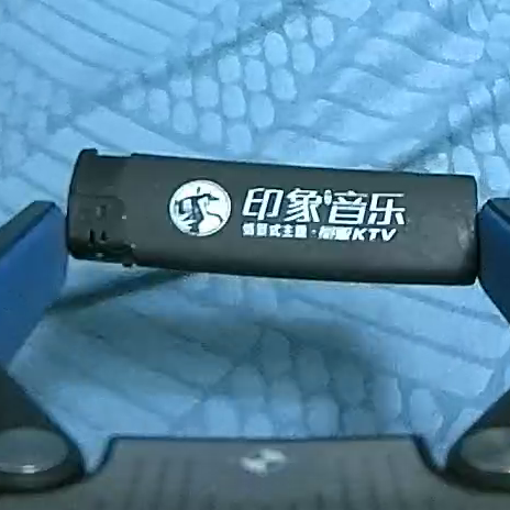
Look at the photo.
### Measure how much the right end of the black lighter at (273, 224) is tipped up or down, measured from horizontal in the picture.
4 degrees down.

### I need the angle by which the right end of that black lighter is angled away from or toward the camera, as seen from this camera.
1 degree toward the camera.

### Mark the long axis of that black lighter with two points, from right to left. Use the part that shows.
(480, 233) and (66, 206)

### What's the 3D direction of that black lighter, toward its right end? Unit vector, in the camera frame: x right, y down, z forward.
x=1.00, y=0.07, z=-0.03

